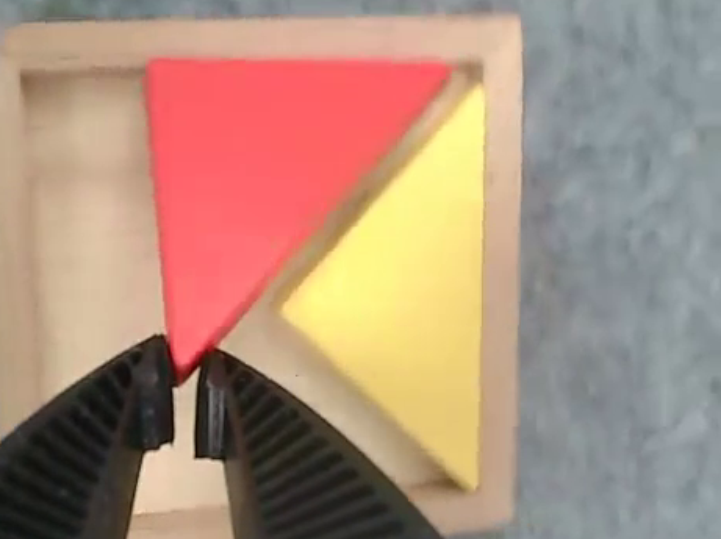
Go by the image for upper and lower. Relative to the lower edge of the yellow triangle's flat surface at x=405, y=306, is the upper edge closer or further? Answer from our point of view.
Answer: closer
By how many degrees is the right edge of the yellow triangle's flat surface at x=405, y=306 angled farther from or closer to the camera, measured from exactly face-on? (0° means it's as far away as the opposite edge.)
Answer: 25 degrees farther from the camera
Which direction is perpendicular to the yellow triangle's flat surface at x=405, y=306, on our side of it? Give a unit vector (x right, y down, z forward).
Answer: x=0.37, y=0.16, z=-0.92
